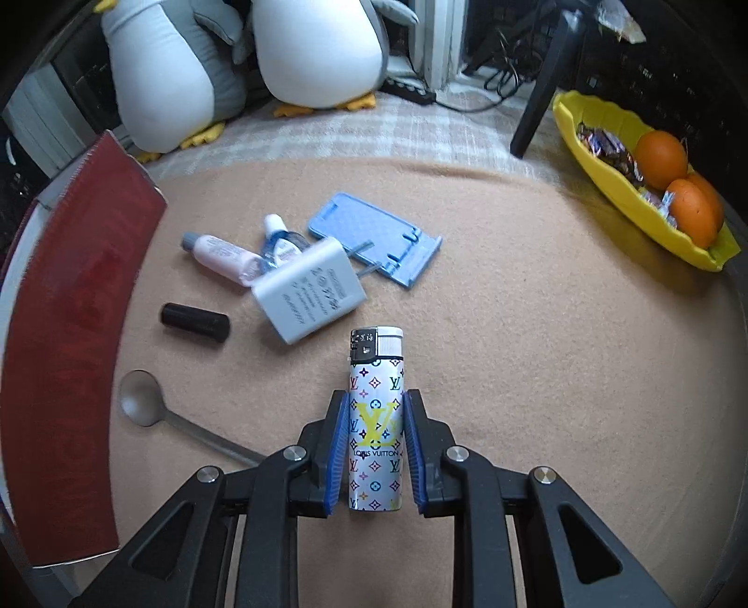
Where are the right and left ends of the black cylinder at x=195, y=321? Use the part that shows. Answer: x=230, y=330 and x=160, y=311
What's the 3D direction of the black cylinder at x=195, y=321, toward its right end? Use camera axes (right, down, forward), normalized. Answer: x=0.98, y=0.18, z=-0.08
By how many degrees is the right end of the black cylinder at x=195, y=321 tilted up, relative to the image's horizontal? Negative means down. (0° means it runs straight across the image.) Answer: -15
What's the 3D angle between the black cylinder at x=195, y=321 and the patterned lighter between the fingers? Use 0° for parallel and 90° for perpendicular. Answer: 79 degrees
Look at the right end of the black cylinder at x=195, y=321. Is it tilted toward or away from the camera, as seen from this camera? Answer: toward the camera
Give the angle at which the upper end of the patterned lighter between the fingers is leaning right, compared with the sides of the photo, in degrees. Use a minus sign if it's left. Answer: 1
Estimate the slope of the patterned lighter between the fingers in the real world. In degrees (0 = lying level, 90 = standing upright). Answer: 4 degrees
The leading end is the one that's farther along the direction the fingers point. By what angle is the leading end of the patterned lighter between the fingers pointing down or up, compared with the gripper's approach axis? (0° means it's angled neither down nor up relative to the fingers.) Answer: up by 60 degrees
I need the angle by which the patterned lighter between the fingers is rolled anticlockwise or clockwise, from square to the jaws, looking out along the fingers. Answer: clockwise by 1 degree
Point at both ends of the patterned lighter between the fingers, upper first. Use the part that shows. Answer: x=376, y=326 and x=374, y=510
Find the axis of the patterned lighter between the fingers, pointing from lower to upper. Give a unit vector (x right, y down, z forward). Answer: x=0.01, y=-0.95, z=0.32
